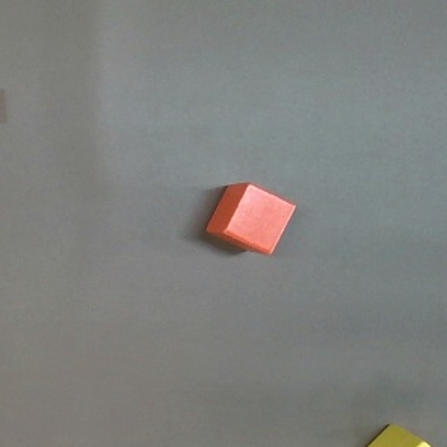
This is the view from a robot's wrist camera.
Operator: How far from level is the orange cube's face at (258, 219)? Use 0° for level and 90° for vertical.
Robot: 2°
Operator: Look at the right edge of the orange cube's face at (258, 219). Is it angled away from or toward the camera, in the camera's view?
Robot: Away
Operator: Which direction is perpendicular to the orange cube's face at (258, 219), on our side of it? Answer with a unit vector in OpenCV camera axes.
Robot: x=0.34, y=0.05, z=-0.94
